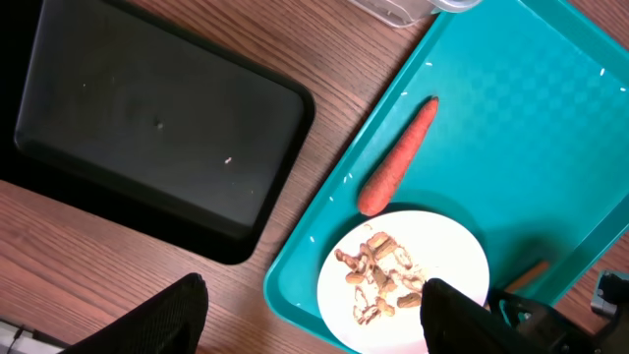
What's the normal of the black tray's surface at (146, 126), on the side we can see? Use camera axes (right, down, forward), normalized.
x=0.02, y=0.26, z=-0.96
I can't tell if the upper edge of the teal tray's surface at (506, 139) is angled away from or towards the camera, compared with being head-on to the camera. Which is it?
Towards
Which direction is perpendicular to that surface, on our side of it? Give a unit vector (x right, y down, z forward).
x=0.02, y=0.27, z=-0.96
